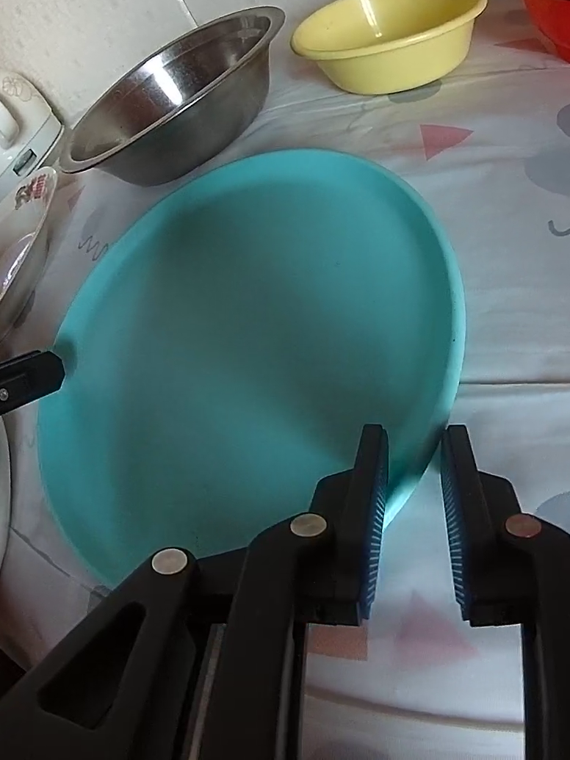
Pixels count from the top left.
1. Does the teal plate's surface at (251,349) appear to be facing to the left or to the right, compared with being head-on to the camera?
Left.
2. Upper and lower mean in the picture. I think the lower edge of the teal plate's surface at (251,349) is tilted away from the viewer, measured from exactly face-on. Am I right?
No.
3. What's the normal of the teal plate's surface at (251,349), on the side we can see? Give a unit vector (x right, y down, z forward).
[-0.46, -0.35, -0.82]
